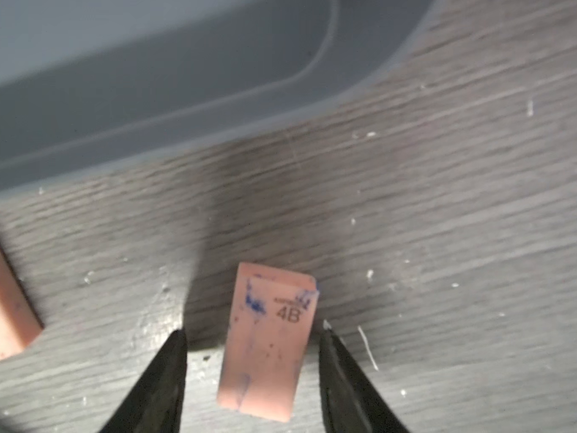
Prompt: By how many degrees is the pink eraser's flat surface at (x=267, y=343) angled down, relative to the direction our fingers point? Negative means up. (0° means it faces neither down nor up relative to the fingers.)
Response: -26

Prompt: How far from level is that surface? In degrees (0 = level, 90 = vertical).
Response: 12°

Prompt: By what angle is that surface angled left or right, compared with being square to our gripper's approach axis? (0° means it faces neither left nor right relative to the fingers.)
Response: left by 4°

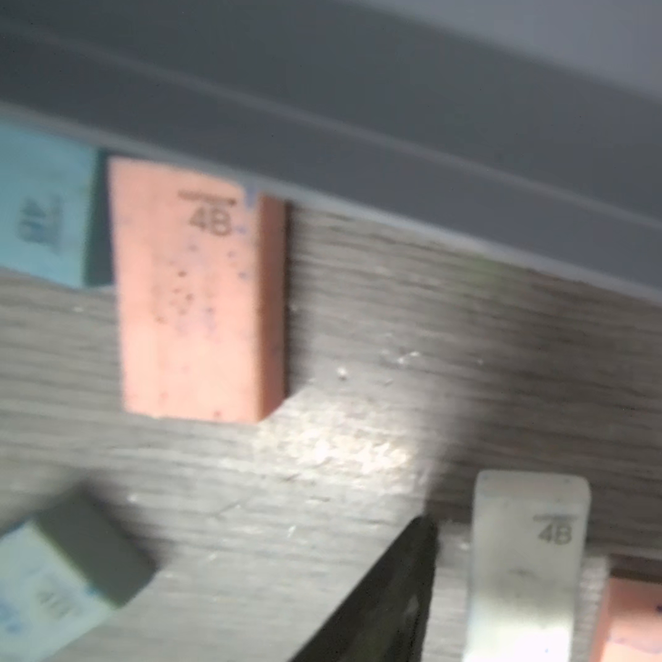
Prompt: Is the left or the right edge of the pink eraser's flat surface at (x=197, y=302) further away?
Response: the left edge

